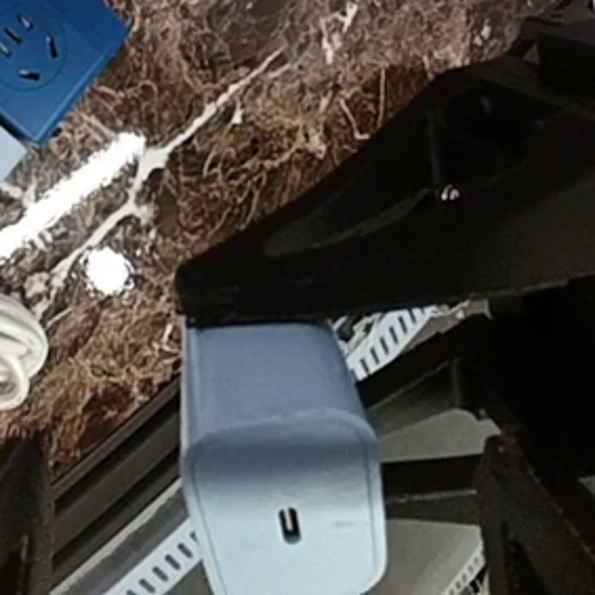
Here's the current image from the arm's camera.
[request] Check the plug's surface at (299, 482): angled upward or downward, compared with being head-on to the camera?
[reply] Down.
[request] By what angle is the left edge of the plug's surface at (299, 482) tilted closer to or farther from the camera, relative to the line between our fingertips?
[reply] Closer by 6°.
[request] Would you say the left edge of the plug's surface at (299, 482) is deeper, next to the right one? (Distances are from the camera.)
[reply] No.
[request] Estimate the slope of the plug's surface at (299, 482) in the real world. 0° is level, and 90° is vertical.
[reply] 35°.
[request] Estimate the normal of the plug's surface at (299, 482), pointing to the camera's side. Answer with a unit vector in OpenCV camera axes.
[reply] x=0.14, y=0.46, z=-0.87
